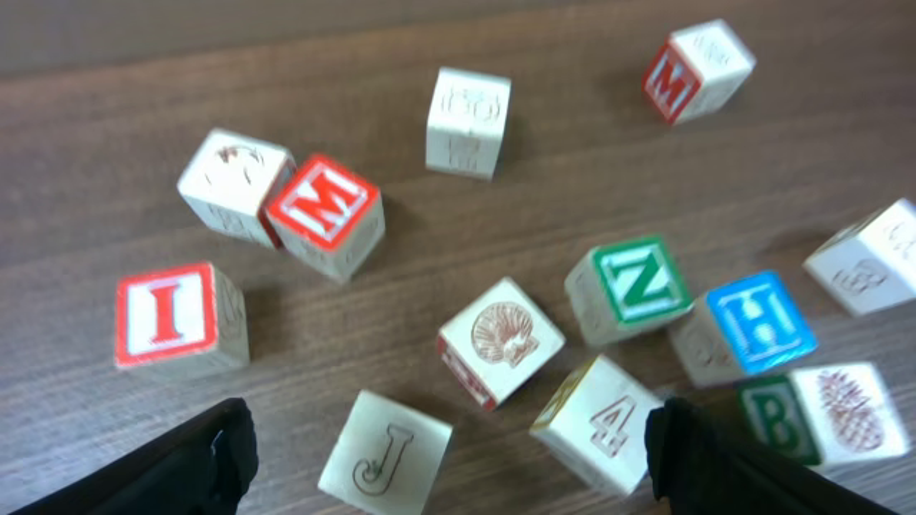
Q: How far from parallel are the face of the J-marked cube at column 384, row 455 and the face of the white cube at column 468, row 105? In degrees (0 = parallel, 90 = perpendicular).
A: 1 degree.
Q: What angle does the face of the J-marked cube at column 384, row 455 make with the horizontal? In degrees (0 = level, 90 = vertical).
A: 1 degree.
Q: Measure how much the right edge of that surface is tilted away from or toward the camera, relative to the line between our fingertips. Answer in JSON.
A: {"direction": "away", "degrees": 4}
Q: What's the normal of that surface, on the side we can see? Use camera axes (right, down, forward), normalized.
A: [0.07, -0.38, -0.92]
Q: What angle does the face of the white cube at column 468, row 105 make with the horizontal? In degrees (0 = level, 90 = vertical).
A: 1 degree.
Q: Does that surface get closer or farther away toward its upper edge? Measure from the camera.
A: Farther away.
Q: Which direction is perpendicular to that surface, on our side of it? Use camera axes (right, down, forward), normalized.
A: [0.07, -0.41, -0.91]
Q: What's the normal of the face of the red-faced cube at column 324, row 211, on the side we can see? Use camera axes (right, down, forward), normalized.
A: [0.07, -0.39, -0.92]
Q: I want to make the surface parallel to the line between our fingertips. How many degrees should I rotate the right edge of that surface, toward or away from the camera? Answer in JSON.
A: {"turn": "toward", "degrees": 4}
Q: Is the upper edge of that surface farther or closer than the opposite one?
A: Farther.
